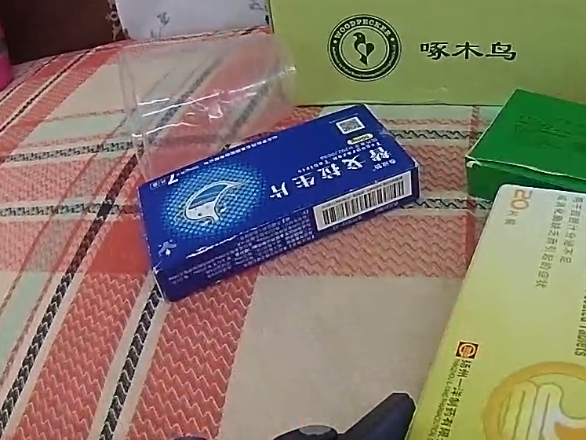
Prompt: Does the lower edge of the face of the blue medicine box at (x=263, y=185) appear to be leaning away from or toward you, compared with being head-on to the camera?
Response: toward

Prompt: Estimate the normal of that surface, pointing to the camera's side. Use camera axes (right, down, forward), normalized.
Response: (-0.18, -0.73, -0.66)

